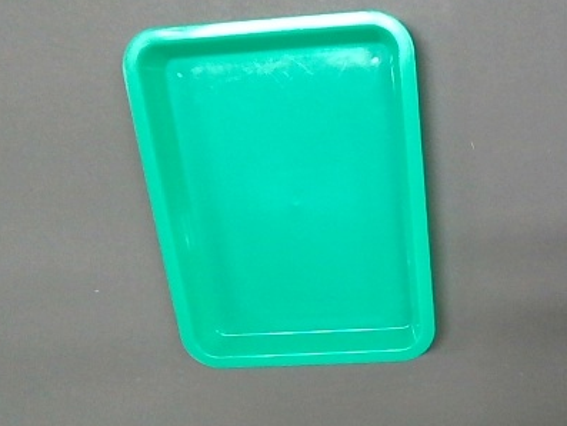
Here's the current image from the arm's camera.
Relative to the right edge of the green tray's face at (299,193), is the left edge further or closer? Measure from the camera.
Further

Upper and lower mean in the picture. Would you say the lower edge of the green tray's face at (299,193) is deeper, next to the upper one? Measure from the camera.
Yep

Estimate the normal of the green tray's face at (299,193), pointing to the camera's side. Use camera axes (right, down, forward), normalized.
[-0.30, 0.22, -0.93]

